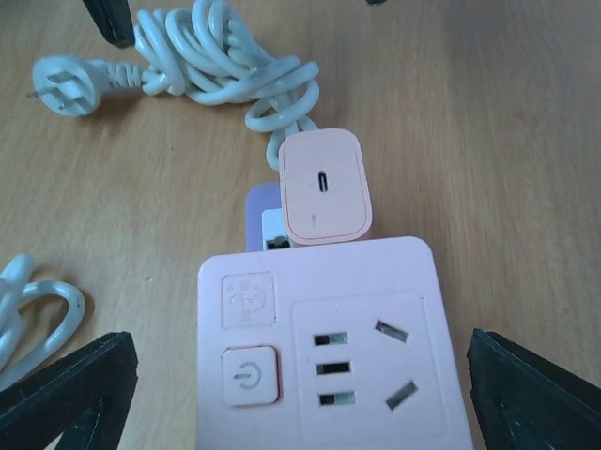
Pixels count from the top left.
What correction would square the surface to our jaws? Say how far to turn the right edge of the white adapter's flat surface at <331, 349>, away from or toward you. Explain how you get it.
Normal (right, down, forward): [-0.05, -0.36, -0.93]
Line between the fingertips: [1.00, 0.00, 0.00]
Result: turn it away from me by 3°
